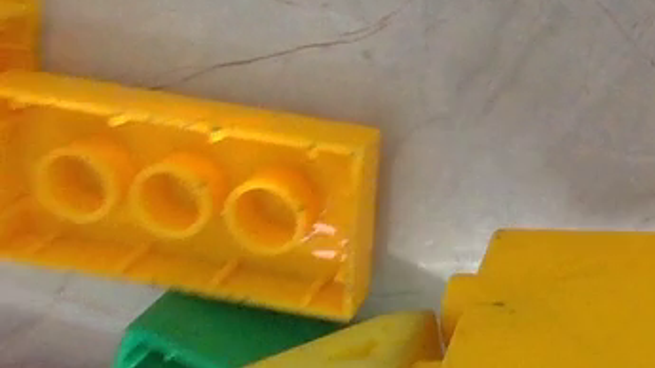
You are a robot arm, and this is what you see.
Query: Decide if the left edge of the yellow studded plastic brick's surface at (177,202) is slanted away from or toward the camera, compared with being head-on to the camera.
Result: away from the camera
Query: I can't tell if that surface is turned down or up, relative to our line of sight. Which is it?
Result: down
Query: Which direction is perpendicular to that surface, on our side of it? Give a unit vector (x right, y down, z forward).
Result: x=-0.36, y=0.40, z=-0.84
